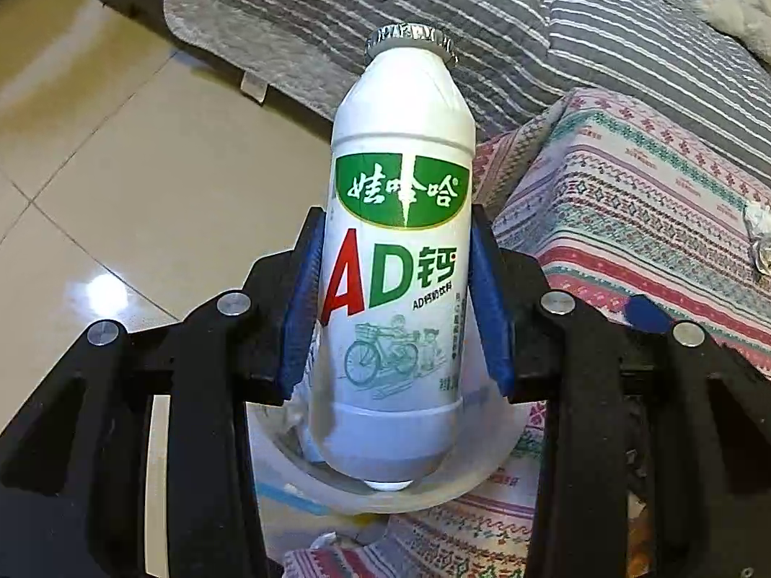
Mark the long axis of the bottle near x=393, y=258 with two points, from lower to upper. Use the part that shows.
x=371, y=488 and x=414, y=24
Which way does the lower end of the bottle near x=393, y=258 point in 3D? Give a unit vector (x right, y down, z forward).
x=-0.09, y=0.99, z=0.13
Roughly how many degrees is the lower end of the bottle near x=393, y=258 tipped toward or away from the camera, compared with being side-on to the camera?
5 deg away from the camera
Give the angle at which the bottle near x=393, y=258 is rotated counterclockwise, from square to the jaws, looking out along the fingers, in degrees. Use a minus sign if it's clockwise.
-6
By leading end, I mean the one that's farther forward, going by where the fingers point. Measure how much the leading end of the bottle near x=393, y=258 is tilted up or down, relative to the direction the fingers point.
59 deg up
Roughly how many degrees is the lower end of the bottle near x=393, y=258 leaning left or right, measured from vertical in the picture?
5 deg left
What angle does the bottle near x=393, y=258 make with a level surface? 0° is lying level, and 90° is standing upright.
24 deg
